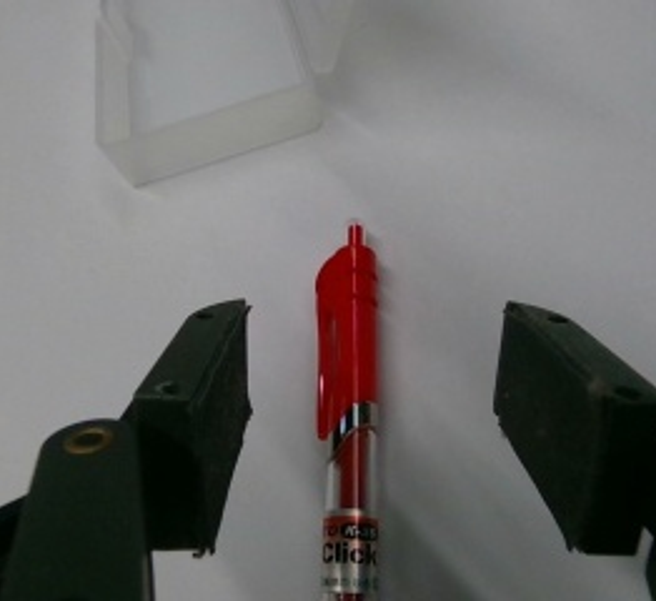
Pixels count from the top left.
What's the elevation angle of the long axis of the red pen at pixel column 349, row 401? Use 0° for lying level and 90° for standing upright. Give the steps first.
Ends: upper column 345, row 224; lower column 354, row 600
Axis, lower to upper (right, down, forward): x=0.00, y=-0.87, z=0.49
Up: x=-0.18, y=-0.48, z=-0.86
Result: 0°

